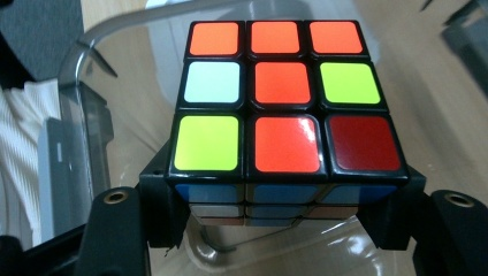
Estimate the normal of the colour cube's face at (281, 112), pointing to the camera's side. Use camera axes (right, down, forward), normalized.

[0.01, -0.41, -0.91]

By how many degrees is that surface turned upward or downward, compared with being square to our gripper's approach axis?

up by 42 deg

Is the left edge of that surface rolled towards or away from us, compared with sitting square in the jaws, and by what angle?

0 deg

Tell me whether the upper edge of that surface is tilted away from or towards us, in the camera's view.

away

